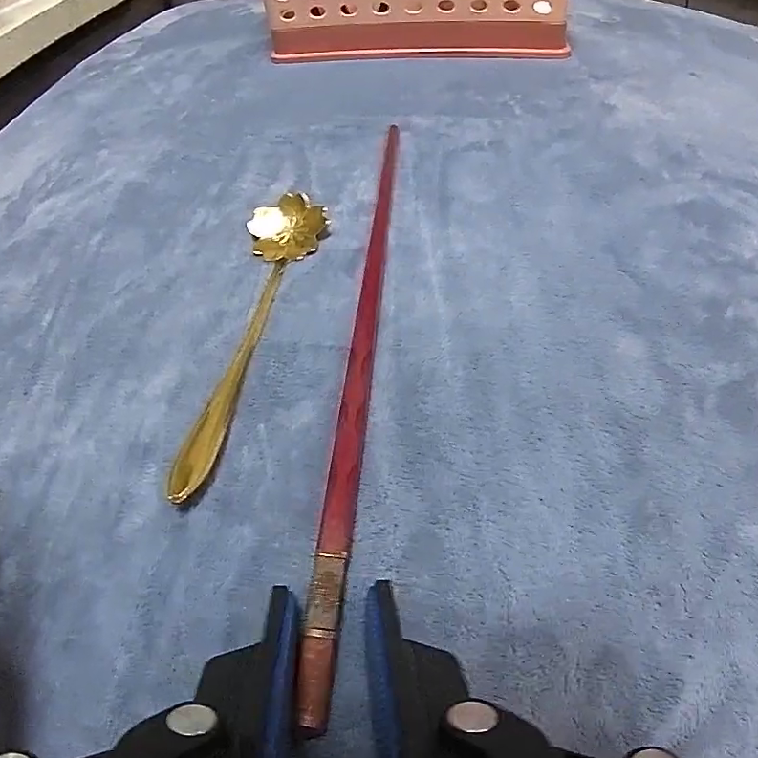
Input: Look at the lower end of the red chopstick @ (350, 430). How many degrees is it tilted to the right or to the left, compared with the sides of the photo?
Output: Left by 8°
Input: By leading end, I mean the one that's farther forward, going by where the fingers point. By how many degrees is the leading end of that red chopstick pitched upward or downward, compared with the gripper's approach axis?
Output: Up by 43°
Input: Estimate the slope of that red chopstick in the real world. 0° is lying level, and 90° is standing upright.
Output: 1°
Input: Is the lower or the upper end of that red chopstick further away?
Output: Upper
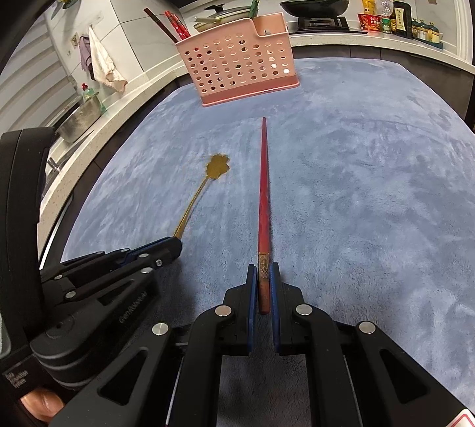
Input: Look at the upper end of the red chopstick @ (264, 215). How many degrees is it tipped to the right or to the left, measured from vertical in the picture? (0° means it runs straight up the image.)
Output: 0°
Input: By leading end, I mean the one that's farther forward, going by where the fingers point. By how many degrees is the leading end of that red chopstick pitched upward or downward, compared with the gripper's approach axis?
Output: Up by 38°
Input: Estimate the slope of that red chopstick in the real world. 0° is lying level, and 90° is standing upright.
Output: 4°
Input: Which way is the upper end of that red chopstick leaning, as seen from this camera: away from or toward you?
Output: Away
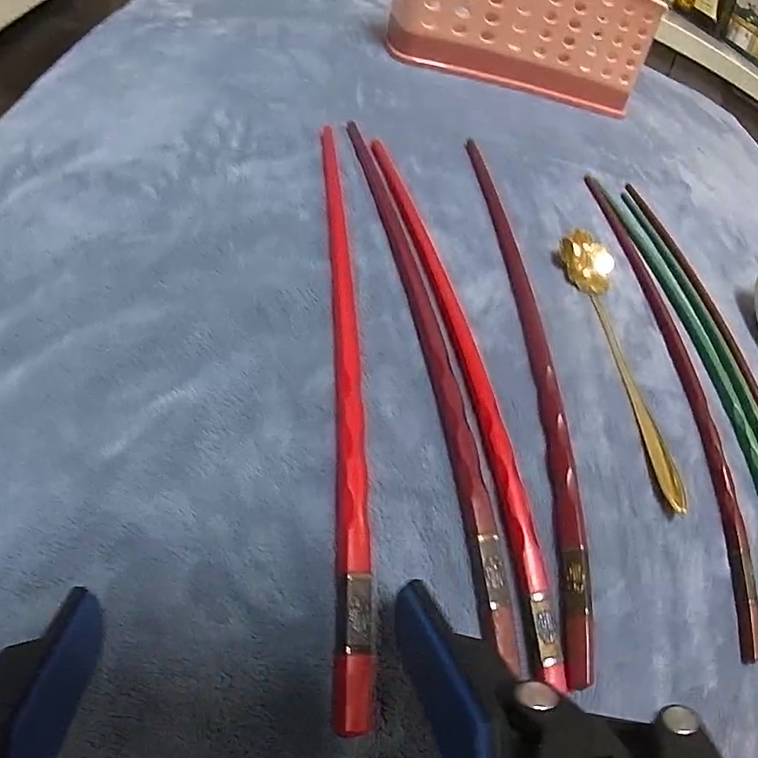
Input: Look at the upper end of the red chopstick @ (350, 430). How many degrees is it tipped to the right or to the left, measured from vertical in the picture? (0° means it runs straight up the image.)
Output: Left by 2°
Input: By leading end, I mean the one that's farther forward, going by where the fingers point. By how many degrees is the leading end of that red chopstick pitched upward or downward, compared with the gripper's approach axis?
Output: Up by 49°
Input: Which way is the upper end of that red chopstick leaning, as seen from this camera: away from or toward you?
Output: Away
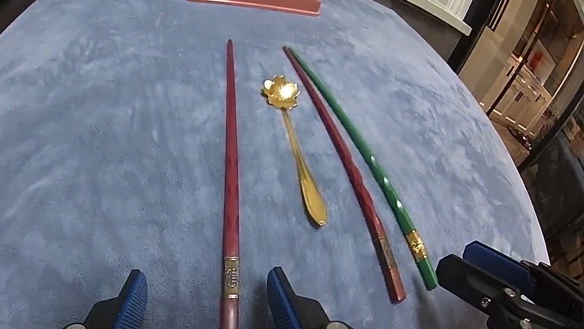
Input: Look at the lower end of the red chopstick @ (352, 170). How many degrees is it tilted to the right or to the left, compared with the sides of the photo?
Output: Right by 24°
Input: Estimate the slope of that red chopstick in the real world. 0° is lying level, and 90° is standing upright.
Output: 1°
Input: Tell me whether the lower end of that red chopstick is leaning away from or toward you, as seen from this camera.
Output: Toward
